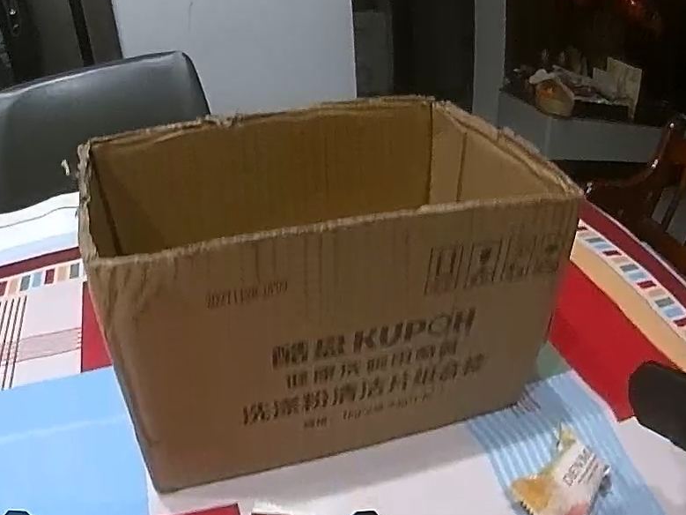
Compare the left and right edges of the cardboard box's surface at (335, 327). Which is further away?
Right
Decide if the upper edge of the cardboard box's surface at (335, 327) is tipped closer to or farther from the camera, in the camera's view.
Closer
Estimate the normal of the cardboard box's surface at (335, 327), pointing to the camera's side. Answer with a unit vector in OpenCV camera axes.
[0.36, 0.53, -0.77]
